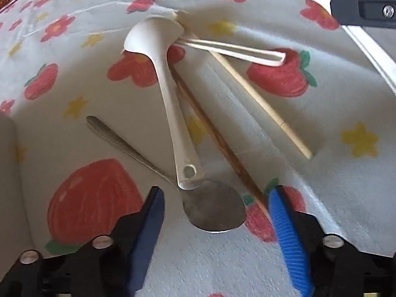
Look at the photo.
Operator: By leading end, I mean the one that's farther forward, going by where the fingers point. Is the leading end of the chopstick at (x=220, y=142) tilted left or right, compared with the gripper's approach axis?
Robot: left
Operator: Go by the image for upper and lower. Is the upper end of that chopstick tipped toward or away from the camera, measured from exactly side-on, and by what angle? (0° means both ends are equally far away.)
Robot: away from the camera by 30°
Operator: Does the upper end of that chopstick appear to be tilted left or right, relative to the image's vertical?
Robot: left
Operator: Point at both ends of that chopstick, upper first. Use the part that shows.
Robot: (x=168, y=67) and (x=272, y=216)
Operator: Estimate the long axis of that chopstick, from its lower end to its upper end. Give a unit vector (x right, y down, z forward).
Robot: [-0.47, -0.75, 0.47]
